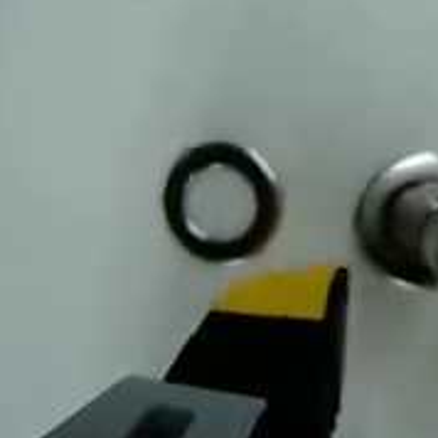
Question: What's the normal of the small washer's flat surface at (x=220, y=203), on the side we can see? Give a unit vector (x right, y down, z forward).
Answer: [-0.24, 0.08, -0.97]

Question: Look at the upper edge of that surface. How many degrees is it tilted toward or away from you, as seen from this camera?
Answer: toward by 3°

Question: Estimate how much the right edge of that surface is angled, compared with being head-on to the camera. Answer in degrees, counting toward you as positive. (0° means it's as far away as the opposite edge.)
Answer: 14

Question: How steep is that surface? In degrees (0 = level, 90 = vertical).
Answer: 0°

